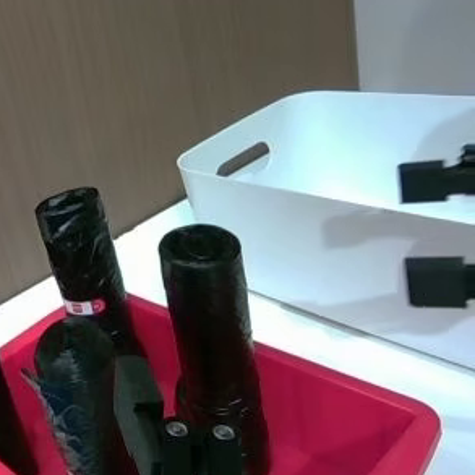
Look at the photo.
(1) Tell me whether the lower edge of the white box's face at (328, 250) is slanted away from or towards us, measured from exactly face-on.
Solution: away
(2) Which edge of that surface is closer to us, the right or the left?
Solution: right
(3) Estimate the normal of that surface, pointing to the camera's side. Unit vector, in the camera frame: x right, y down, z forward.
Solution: x=-0.61, y=0.52, z=-0.60
